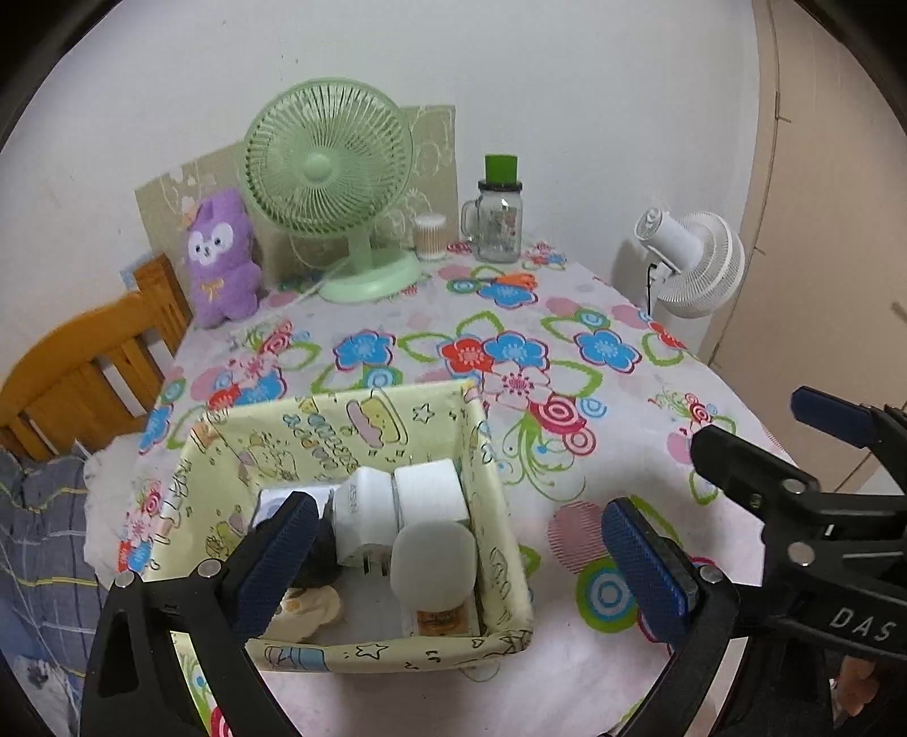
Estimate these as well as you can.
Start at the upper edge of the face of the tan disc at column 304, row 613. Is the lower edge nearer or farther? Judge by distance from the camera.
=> Nearer.
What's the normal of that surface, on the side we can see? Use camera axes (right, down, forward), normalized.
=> (-0.03, -0.76, -0.65)
